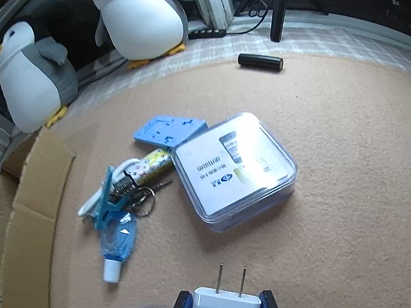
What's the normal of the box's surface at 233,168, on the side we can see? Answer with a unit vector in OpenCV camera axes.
x=-0.27, y=-0.58, z=-0.76

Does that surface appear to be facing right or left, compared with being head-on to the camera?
Left.

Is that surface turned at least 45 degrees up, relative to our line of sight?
No.

